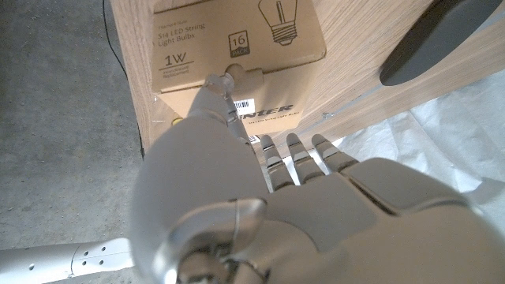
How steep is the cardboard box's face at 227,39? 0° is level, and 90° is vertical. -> 90°
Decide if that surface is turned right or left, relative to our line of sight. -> left
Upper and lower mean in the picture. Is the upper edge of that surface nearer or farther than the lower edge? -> farther
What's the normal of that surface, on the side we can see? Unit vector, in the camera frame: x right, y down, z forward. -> x=-0.13, y=-0.28, z=-0.95
